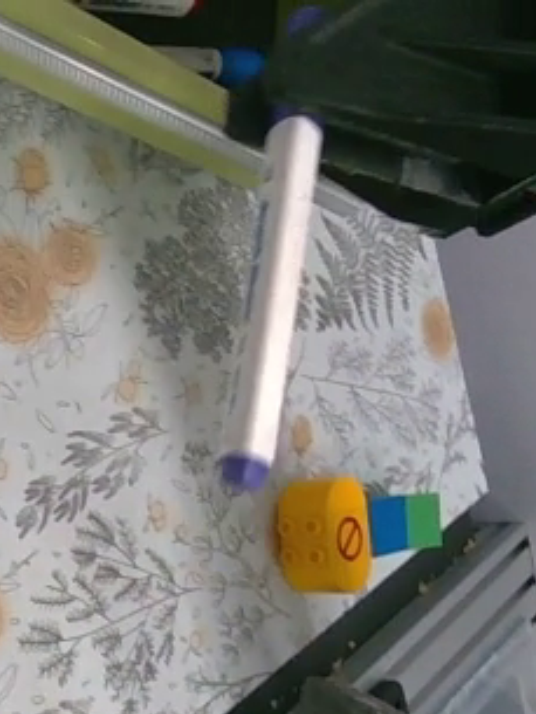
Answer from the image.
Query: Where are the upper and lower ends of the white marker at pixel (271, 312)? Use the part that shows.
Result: (301, 117) and (243, 491)
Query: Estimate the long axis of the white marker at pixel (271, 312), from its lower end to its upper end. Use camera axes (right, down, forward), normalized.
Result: x=0.12, y=-0.93, z=0.35
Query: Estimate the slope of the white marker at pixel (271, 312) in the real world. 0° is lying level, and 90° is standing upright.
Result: 2°
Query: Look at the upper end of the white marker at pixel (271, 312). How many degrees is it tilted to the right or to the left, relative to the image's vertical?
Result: 9° right
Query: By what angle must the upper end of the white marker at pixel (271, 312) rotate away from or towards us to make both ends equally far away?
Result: turn it 23° towards us
